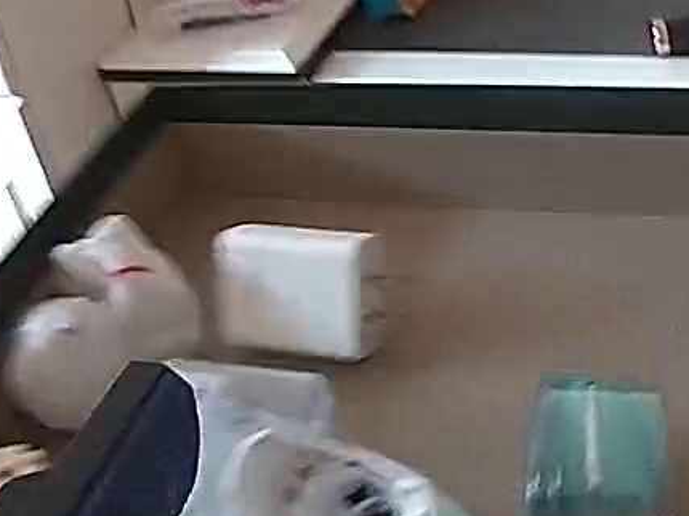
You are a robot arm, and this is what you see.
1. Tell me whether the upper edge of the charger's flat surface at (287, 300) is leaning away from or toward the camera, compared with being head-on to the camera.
Toward
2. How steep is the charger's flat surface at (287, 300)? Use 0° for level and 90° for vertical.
64 degrees
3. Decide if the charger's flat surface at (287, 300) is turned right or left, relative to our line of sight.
Left
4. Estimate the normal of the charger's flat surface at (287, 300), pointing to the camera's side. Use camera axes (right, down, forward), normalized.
(-0.38, 0.25, -0.89)
